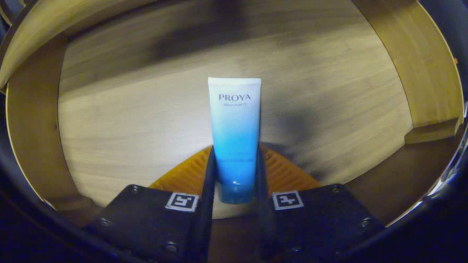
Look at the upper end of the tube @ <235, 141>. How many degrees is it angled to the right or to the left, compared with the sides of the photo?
0°
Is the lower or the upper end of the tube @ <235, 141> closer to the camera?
the upper end
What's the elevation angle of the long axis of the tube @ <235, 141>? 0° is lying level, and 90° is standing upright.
17°
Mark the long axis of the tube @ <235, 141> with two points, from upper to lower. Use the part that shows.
<235, 77> and <236, 203>
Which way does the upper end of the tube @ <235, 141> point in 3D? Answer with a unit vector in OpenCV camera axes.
x=0.00, y=-0.96, z=-0.29
